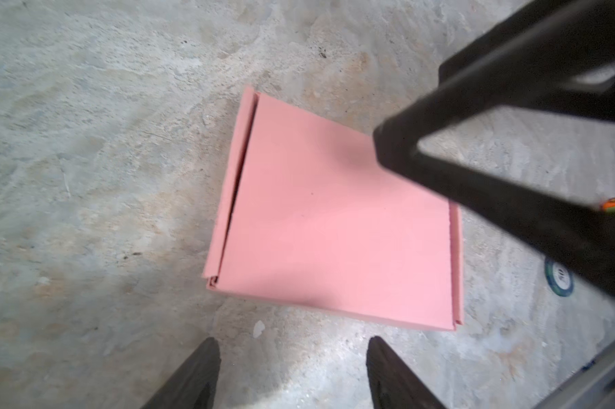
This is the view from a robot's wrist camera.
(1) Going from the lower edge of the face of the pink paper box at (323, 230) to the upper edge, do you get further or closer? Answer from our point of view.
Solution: further
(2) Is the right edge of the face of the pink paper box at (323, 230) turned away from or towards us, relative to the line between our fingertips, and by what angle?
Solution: 17 degrees away
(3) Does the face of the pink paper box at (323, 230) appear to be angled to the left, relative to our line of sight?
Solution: no
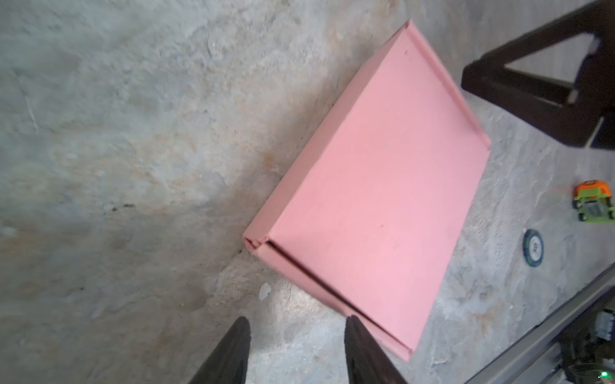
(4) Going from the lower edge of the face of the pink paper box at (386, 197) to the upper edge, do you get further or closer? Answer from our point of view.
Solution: further
